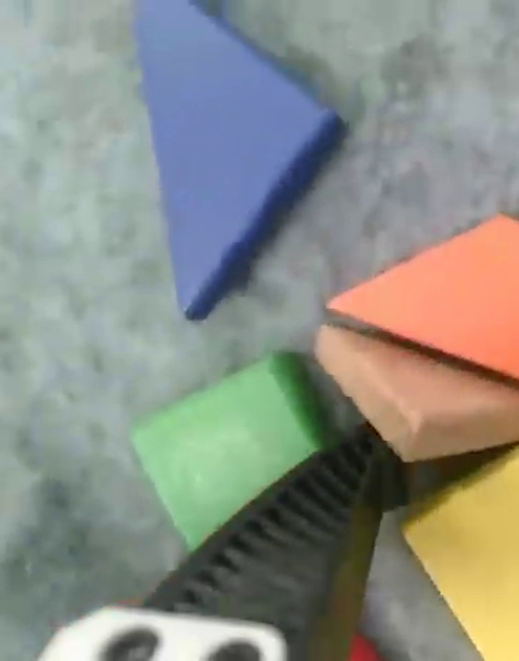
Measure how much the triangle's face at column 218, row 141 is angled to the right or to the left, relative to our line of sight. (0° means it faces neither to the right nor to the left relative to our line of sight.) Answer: 29 degrees left.
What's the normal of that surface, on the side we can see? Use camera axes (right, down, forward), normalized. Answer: [-0.43, 0.15, -0.89]
